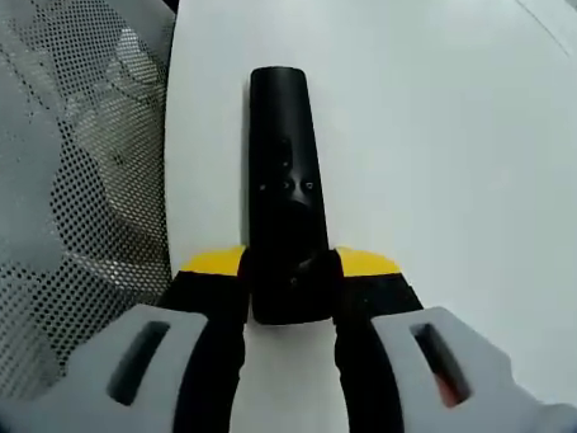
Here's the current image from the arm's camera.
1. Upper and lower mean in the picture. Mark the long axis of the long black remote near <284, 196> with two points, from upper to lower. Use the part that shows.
<278, 67> and <292, 323>
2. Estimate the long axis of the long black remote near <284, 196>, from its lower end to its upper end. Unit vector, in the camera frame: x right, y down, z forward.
x=-0.06, y=-0.97, z=0.22
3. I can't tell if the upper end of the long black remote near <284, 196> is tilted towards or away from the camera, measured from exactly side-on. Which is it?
Away
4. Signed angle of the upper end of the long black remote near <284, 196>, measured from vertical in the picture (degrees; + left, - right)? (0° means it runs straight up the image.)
3
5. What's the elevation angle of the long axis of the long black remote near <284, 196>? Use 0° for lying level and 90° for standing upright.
2°
